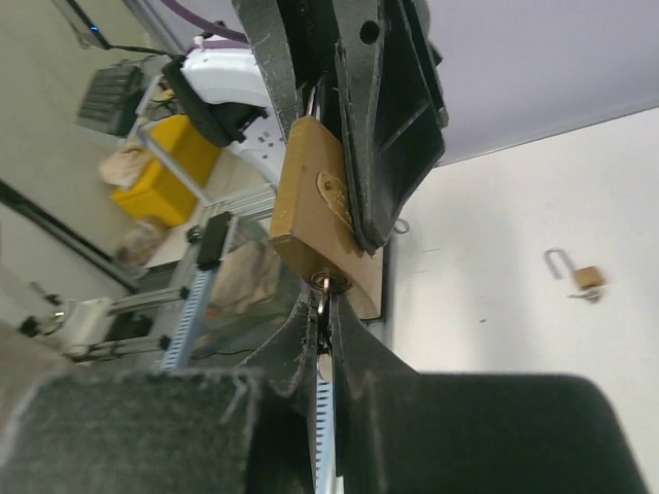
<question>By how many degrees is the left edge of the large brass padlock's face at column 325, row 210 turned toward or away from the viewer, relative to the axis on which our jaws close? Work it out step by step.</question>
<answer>Normal (right, down, forward): (0.78, -0.27, -0.57)
Line between the fingertips: (1.00, 0.00, 0.00)
Result: toward by 51 degrees</answer>
